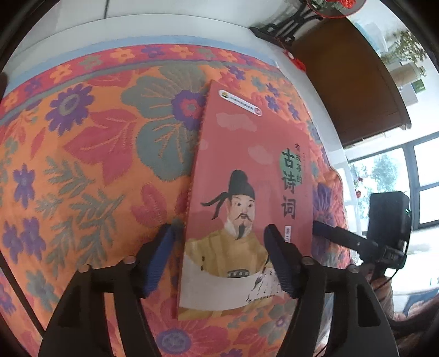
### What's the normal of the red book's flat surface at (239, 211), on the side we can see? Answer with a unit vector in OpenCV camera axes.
x=0.48, y=-0.19, z=-0.86

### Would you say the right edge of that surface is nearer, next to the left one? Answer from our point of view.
No

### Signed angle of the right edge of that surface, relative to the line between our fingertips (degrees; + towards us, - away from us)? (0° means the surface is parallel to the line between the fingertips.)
-27

